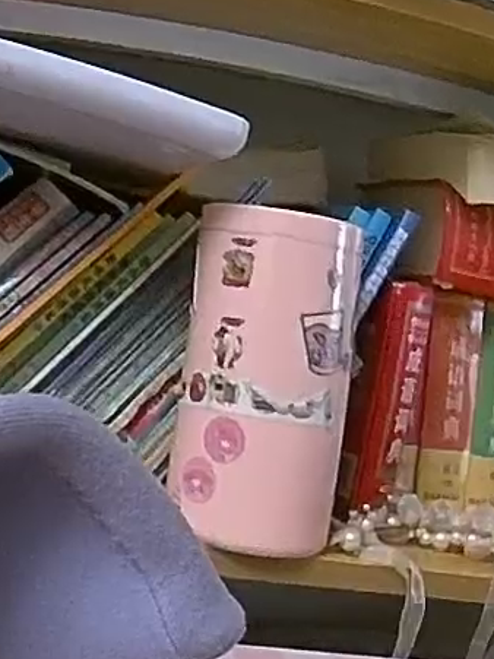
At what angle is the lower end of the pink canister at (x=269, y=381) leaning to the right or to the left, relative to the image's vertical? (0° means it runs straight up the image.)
left by 6 degrees
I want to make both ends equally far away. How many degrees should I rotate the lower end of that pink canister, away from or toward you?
turn it toward me by 2 degrees
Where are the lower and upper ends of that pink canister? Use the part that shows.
(x=247, y=553) and (x=284, y=209)
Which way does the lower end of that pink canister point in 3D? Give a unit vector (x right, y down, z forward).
x=-0.11, y=0.99, z=-0.01
